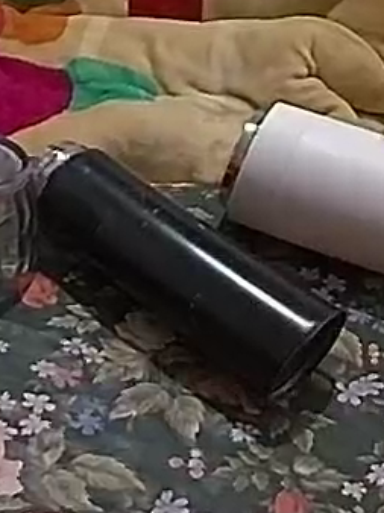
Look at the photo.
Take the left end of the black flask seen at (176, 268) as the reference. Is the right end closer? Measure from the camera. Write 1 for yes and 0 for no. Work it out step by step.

Ends: right (318, 367); left (39, 161)
Axis, left to right (right, down, forward): x=0.73, y=0.56, z=-0.39
Result: 1

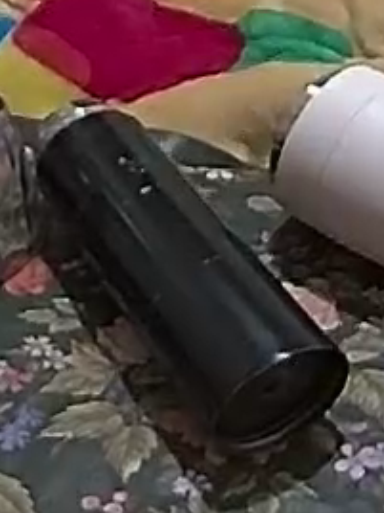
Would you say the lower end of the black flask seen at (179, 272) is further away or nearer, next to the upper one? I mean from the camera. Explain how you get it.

Ends: lower (298, 429); upper (63, 110)
Axis, upper to lower (right, down, forward): x=0.46, y=0.62, z=-0.63
Result: Nearer.

